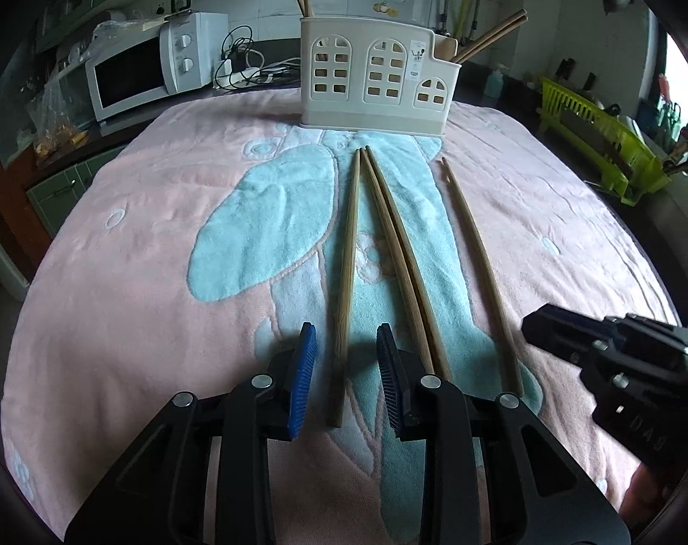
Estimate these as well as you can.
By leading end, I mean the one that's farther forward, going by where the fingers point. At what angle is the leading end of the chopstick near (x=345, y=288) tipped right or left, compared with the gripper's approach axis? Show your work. Ends: upper (x=358, y=149); lower (x=333, y=426)
Axis, lower to upper (right, down, forward): x=0.08, y=-0.80, z=0.59
Fingers: x=0.00, y=-0.29, z=0.96
Result: 5° right
